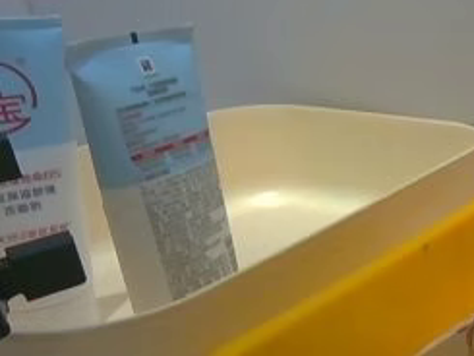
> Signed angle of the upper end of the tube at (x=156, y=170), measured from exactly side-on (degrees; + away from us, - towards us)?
-18
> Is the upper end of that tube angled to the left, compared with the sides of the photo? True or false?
True
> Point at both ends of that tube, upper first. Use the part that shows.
(x=125, y=30) and (x=186, y=302)
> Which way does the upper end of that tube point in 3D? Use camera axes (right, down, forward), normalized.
[-0.14, -0.93, -0.33]
